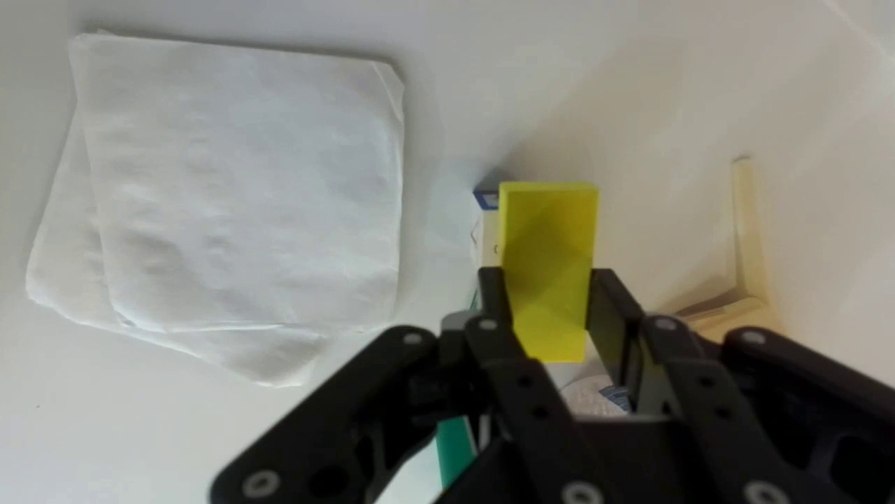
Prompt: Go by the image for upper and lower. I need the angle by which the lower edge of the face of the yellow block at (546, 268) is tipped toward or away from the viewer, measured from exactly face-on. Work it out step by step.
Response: Normal (right, down, forward): [-0.02, 0.26, -0.97]
Result: away by 17°

